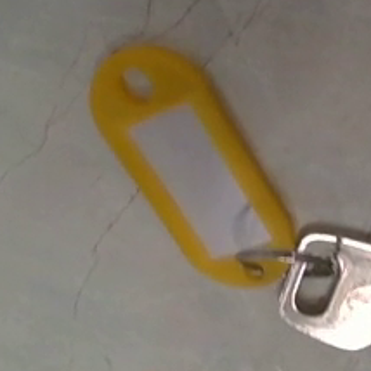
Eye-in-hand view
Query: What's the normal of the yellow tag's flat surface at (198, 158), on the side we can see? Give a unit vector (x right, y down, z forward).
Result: x=-0.34, y=0.52, z=-0.78
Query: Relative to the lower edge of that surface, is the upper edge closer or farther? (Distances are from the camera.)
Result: closer
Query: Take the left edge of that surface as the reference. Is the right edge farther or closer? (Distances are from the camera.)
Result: closer
